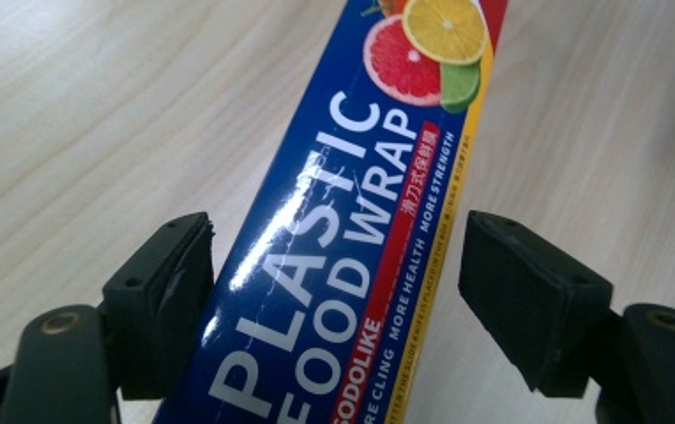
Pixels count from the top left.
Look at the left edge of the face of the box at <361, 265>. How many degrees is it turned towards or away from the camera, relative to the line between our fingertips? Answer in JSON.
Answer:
{"direction": "towards", "degrees": 6}
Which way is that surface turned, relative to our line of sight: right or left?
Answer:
right
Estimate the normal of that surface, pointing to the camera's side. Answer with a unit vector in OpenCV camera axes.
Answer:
x=0.19, y=-0.21, z=-0.96
